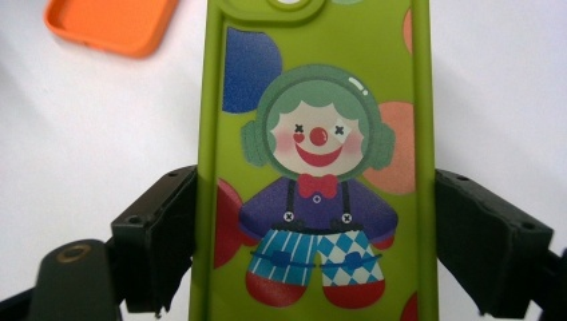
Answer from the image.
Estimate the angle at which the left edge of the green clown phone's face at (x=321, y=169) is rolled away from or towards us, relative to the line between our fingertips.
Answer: away from us by 3°
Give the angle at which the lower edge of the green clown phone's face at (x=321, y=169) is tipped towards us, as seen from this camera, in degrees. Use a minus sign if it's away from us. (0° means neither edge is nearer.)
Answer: 4
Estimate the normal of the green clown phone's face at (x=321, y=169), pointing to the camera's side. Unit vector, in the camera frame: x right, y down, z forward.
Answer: [-0.04, -0.10, -0.99]
